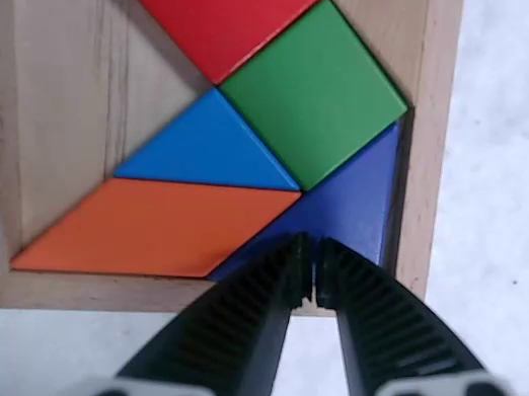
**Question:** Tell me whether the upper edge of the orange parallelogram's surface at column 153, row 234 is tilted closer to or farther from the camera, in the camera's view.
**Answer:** closer

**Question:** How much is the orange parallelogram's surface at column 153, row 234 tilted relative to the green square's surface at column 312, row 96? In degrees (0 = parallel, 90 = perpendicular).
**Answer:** 1°

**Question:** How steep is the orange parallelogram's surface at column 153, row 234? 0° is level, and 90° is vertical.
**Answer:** 3°

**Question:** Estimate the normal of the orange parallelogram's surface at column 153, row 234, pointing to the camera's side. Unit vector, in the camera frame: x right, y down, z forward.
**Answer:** x=-0.03, y=0.21, z=-0.98

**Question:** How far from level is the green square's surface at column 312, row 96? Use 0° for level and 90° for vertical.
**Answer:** 3°

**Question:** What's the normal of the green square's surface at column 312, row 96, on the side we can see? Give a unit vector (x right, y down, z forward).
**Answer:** x=-0.04, y=0.19, z=-0.98

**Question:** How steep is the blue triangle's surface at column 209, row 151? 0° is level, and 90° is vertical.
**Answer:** 4°

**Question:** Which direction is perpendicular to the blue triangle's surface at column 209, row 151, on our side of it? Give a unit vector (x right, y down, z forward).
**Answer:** x=-0.06, y=0.20, z=-0.98

